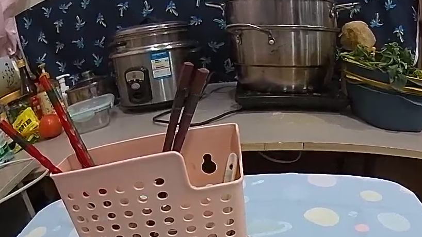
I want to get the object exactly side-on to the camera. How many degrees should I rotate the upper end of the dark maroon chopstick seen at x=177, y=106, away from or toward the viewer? turn it 22° away from the viewer
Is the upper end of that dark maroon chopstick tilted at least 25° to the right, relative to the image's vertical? no
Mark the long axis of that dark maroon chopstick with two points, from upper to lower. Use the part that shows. x=190, y=62 and x=166, y=152
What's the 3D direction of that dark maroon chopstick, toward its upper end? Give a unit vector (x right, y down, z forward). [0.28, -0.88, -0.38]
